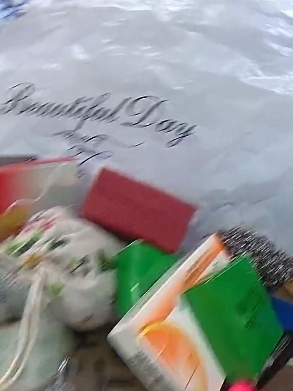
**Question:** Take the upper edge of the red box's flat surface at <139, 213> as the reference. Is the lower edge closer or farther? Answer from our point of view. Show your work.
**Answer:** Normal (right, down, forward): x=0.07, y=-0.18, z=-0.98
Result: Closer

